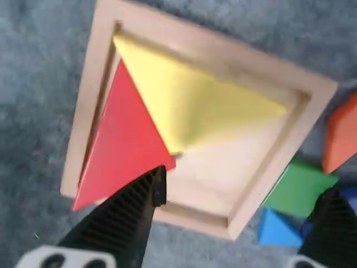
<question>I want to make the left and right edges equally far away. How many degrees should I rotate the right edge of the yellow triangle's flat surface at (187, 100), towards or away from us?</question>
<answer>0°.</answer>
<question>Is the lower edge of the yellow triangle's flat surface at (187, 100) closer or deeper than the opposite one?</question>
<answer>Deeper.</answer>
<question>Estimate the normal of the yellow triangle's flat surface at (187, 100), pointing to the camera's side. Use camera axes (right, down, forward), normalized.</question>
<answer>x=-0.03, y=0.48, z=-0.88</answer>
